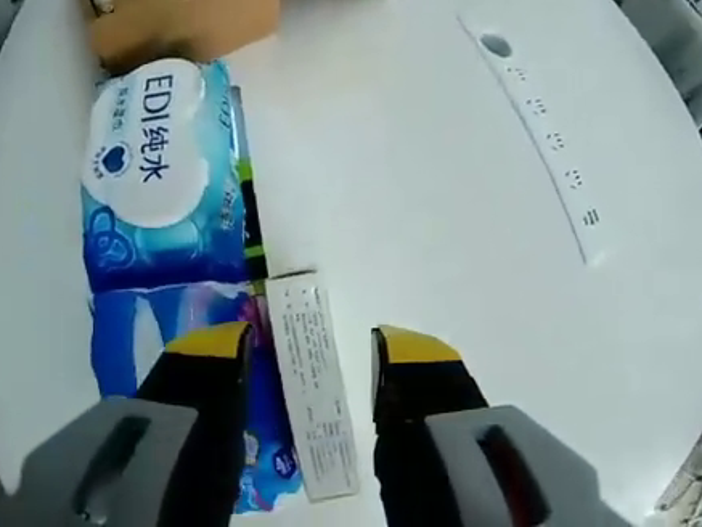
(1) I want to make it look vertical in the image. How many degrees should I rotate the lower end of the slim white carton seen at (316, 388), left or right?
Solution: turn it 13 degrees left
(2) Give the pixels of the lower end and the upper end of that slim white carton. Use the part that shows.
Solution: (343, 496) and (291, 274)
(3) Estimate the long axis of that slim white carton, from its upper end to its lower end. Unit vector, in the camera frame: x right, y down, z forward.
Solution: [0.23, 0.97, -0.10]
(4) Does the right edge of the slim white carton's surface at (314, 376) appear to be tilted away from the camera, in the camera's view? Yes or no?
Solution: yes
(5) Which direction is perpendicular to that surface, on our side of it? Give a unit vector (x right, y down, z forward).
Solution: [0.30, -0.17, -0.94]
